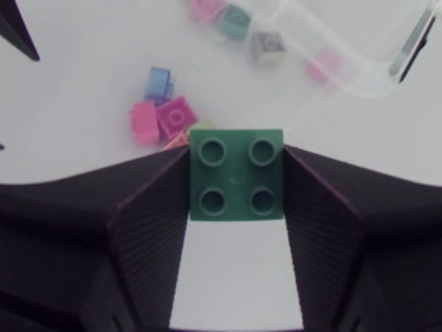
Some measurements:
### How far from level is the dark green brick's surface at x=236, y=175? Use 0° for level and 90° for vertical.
22 deg

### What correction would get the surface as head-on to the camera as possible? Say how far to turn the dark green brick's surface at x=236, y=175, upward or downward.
Turn it 7 deg up

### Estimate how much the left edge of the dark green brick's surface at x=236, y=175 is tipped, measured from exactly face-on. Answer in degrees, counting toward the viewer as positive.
3

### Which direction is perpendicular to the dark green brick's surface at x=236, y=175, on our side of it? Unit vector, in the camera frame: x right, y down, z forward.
(0.00, 0.10, -1.00)

